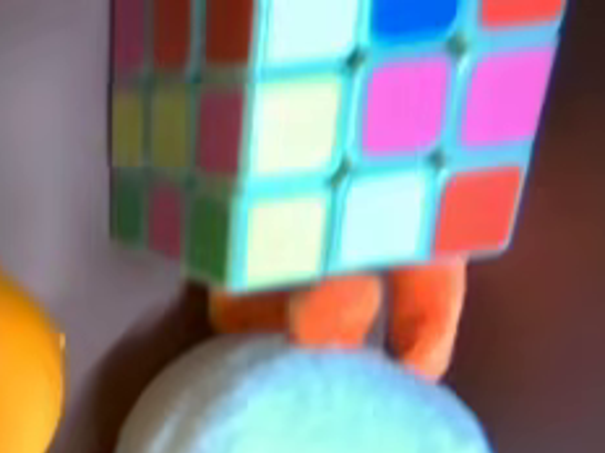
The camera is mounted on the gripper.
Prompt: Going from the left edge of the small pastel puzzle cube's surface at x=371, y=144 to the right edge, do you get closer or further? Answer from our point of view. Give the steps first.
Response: Normal (right, down, forward): (0.50, 0.17, -0.85)
Result: Further.

